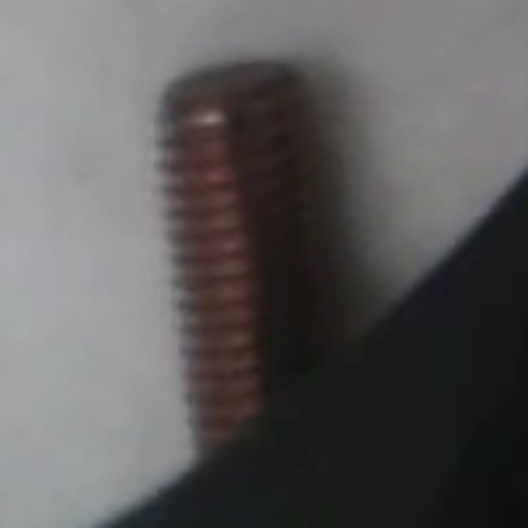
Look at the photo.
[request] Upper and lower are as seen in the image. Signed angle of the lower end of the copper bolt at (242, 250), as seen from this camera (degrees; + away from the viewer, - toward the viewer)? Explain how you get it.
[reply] Ends: lower (249, 445); upper (235, 64)
Axis, upper to lower (right, down, forward): x=0.09, y=0.97, z=0.24
Result: 13
